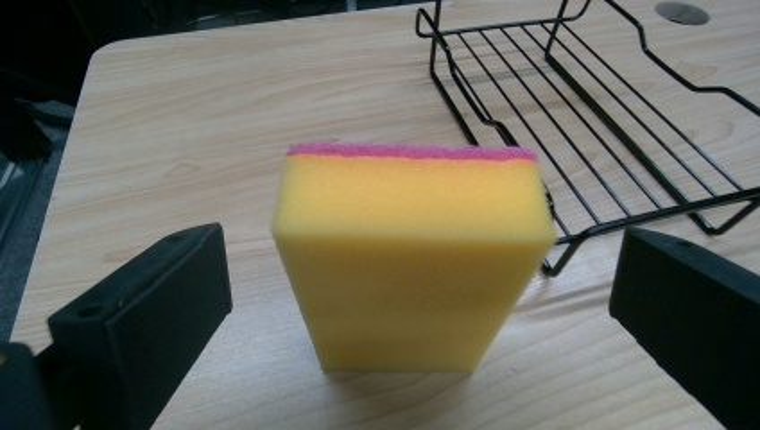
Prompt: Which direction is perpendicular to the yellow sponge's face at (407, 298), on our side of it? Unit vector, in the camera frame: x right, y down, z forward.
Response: x=-0.02, y=0.78, z=-0.62

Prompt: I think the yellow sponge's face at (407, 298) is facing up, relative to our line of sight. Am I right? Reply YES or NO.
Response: NO

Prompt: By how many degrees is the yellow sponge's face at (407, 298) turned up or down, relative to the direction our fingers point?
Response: Down by 34°

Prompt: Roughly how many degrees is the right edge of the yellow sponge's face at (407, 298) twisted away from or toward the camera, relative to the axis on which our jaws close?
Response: Toward by 1°

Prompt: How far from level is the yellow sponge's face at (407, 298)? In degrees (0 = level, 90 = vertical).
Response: 88°

